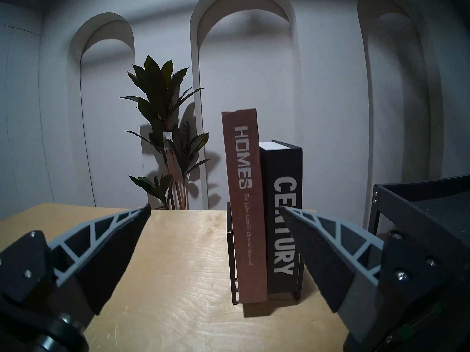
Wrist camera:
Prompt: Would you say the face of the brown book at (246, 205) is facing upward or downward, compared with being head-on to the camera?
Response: Down.

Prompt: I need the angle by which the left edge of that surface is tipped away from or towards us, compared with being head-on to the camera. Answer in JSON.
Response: {"direction": "towards", "degrees": 8}

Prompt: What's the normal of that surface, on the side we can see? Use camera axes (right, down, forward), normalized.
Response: [0.08, 0.25, -0.97]

